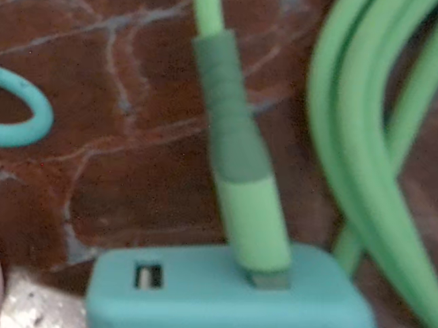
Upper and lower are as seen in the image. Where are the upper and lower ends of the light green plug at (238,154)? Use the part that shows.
(213,33) and (266,287)

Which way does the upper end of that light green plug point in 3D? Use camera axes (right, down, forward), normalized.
[-0.15, -0.99, -0.02]

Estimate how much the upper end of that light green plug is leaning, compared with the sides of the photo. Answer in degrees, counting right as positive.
-12

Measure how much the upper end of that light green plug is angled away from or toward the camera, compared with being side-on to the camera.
toward by 1°

